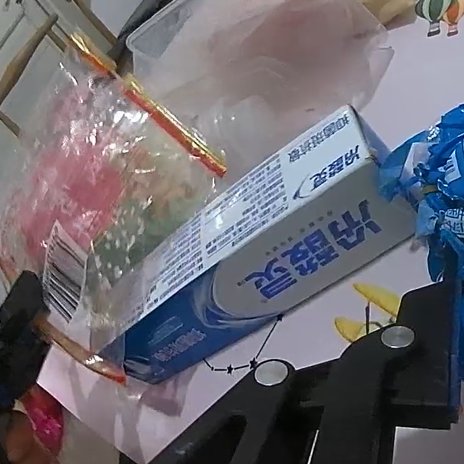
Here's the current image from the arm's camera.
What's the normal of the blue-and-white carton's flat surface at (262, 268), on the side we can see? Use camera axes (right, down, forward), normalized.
[-0.04, 0.72, -0.69]
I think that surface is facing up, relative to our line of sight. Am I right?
No.
